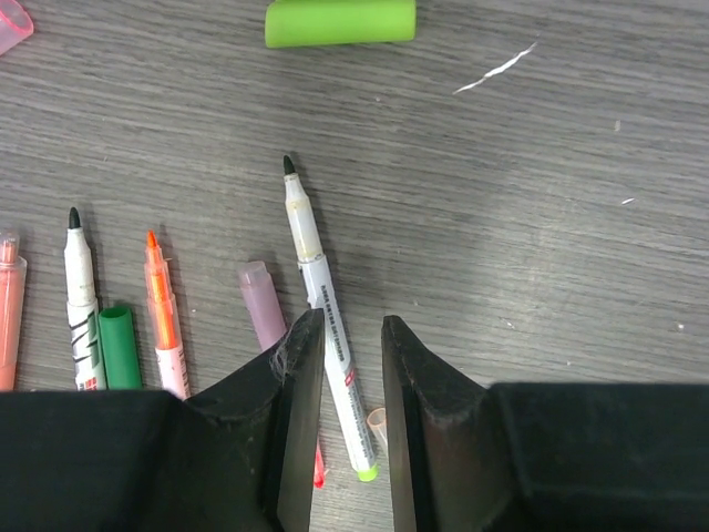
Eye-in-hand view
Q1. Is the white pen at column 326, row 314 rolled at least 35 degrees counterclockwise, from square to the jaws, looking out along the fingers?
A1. no

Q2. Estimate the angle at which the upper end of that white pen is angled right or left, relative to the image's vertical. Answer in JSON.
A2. {"direction": "left", "degrees": 14}

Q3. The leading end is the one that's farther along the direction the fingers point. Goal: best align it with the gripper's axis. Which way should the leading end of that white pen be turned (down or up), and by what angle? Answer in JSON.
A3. {"turn": "down", "degrees": 60}

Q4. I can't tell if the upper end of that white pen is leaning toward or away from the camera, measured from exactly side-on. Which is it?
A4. toward

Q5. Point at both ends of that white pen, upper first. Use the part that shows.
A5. column 286, row 156 and column 368, row 481

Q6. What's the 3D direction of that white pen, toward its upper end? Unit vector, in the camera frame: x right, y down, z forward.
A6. [-0.20, -0.92, -0.33]

